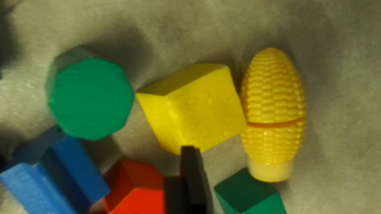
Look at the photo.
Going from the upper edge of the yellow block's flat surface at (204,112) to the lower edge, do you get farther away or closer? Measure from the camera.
farther away
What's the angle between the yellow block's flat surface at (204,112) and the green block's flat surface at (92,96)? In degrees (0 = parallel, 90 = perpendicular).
1 deg
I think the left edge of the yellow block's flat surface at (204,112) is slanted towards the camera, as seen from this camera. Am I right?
yes
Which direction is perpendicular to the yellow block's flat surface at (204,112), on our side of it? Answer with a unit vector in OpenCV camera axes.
x=0.38, y=0.23, z=-0.90
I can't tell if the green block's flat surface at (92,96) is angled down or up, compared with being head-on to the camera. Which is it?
down
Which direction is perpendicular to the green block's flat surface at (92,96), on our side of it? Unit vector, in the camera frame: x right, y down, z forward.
x=0.37, y=0.22, z=-0.90
